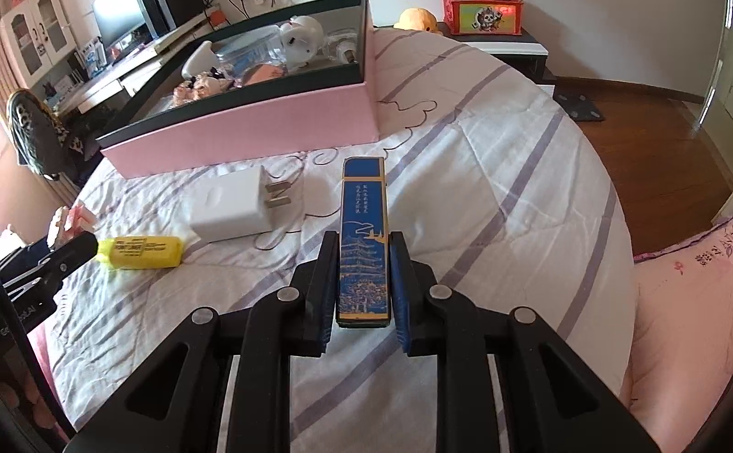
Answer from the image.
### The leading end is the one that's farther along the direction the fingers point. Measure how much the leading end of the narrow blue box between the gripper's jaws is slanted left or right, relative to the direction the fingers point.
left by 1°

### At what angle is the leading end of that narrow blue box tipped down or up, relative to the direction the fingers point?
up by 31°

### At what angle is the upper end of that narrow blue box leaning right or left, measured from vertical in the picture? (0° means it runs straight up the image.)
left by 2°

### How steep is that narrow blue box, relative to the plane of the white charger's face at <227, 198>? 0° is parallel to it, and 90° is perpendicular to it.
2°

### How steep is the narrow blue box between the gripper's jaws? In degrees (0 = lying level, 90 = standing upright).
1°

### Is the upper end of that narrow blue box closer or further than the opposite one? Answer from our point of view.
further

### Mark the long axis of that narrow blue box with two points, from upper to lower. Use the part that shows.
<361, 157> and <366, 327>

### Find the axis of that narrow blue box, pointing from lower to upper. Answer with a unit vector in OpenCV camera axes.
[-0.03, -0.84, 0.55]

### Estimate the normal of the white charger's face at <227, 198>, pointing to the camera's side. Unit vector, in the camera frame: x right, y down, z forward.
[-0.15, -0.51, -0.85]

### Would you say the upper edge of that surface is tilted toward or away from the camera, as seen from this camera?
away

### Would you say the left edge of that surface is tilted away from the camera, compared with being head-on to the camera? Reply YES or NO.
YES

